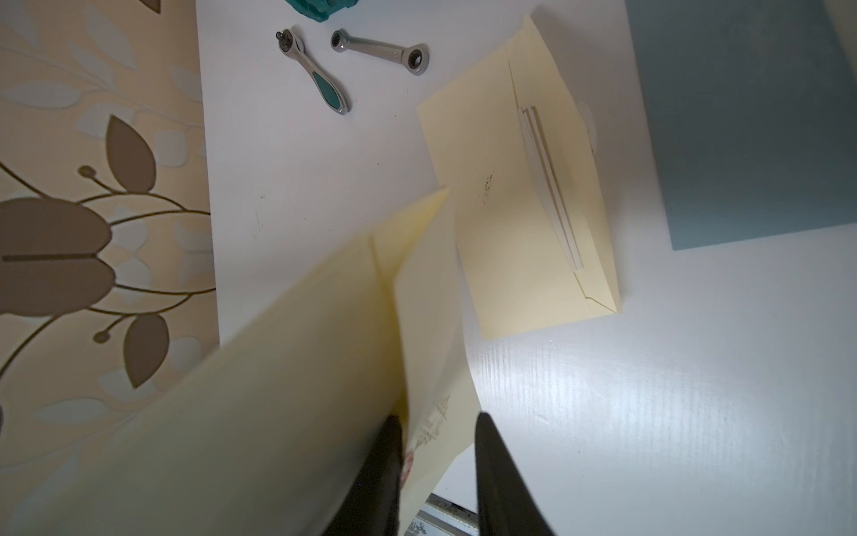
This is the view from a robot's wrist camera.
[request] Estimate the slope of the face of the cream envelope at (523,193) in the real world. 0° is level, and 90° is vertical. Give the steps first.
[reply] Normal (right, down, forward): x=-0.52, y=0.06, z=-0.85
Up: x=-0.54, y=0.07, z=-0.84
Result: 1 degree.
